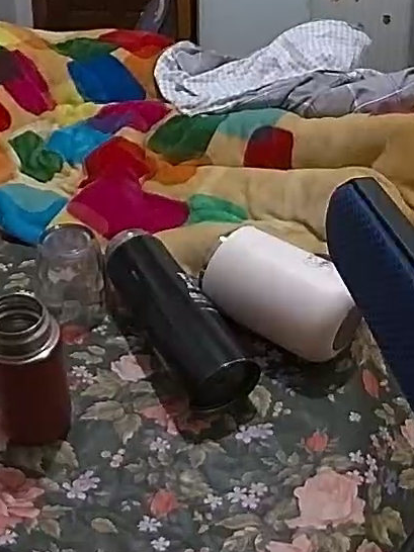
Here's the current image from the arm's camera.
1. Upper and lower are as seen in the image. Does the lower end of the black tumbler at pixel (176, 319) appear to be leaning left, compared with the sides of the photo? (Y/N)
N
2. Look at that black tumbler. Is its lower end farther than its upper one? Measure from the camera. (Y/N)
N
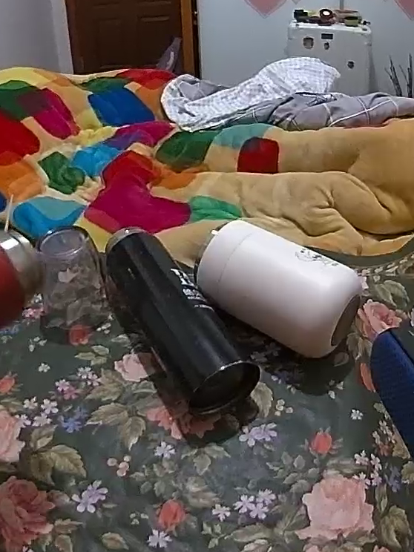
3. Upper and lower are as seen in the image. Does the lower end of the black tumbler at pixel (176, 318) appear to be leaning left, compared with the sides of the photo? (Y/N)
N
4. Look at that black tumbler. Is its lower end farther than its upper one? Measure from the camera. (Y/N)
N
